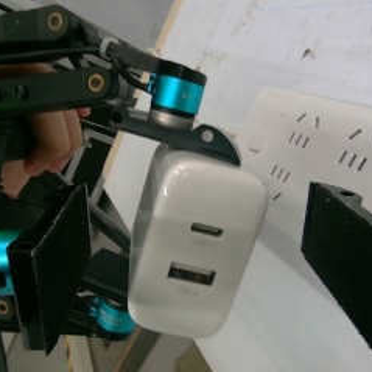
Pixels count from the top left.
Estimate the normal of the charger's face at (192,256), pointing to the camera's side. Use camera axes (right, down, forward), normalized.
x=0.06, y=0.26, z=-0.96
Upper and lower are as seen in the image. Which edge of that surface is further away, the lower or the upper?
the lower edge
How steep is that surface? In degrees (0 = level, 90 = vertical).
66°
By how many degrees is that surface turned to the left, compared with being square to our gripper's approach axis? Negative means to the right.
1
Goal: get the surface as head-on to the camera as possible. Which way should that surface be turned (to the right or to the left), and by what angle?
turn it to the left by 5°
